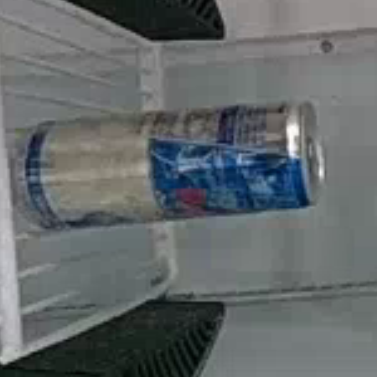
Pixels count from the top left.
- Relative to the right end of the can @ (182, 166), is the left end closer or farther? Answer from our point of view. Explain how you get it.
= Ends: left (12, 189); right (322, 148)
Axis, right to left (right, down, forward): x=-0.91, y=0.12, z=0.39
Result: farther
